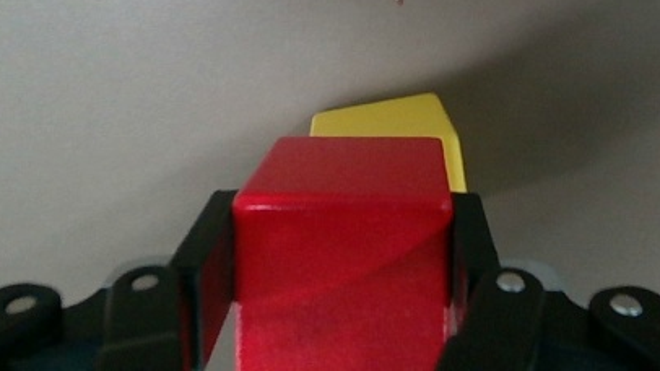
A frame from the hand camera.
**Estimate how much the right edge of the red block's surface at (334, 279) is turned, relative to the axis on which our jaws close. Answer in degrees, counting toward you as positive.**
1

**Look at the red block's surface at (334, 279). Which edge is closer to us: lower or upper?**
The upper edge

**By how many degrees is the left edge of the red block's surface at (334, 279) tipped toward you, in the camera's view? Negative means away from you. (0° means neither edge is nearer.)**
-6

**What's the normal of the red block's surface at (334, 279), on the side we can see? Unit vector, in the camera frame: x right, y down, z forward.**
x=-0.11, y=0.35, z=-0.93

